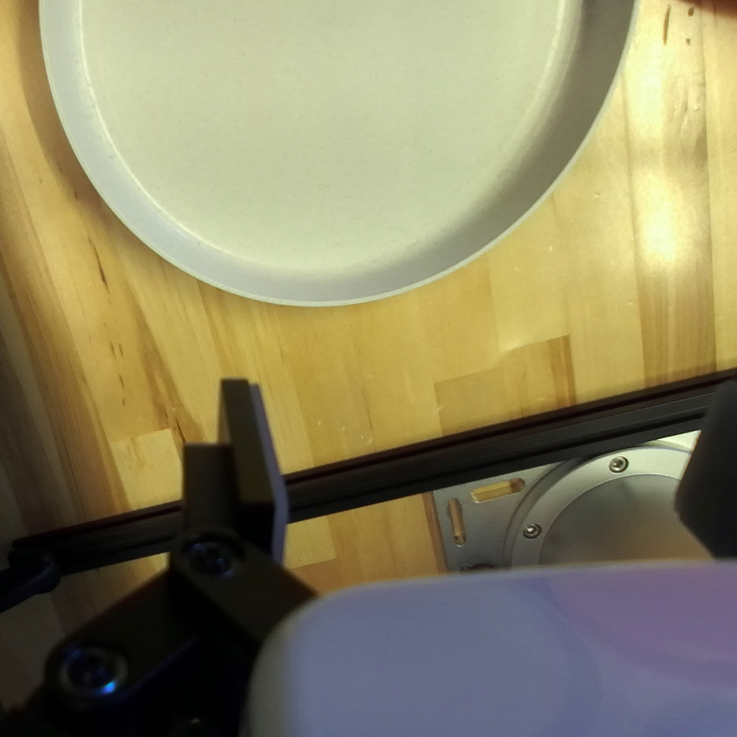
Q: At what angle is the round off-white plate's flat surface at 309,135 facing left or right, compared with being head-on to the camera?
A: 9° right
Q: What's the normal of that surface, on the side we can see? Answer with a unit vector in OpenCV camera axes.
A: (0.22, 0.29, -0.93)
